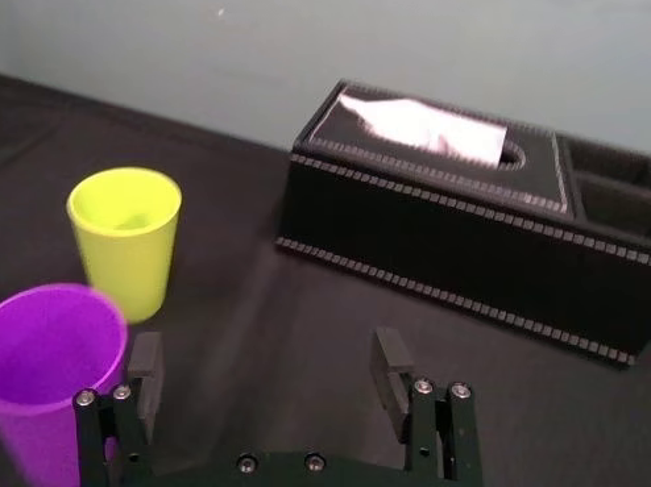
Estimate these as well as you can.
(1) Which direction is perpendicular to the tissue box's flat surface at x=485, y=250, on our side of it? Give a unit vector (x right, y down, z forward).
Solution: [-0.27, 0.59, -0.76]
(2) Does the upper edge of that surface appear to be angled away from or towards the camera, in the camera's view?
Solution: Towards the camera
